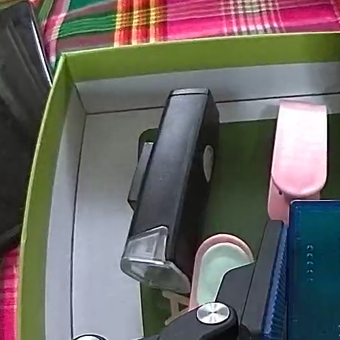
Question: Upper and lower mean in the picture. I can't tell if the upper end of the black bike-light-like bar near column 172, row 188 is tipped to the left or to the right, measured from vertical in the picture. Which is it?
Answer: right

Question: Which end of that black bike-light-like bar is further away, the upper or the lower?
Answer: upper

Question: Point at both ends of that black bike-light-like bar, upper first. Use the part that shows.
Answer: column 198, row 87 and column 152, row 290

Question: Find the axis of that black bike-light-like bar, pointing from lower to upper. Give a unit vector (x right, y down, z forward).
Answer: [0.21, -0.83, 0.51]

